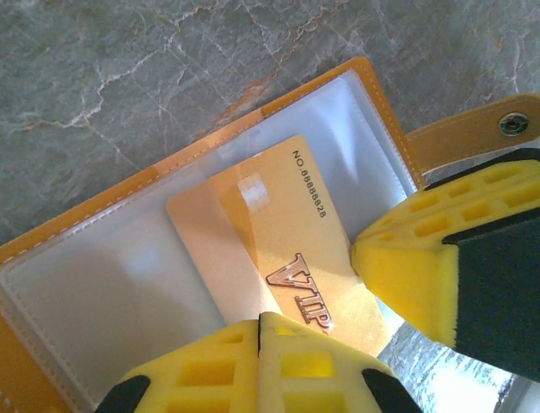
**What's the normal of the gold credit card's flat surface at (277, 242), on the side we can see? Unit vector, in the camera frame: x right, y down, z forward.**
[0.47, -0.11, -0.88]

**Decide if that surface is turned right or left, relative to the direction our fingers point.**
right

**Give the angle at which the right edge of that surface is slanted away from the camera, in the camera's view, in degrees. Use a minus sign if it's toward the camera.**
29

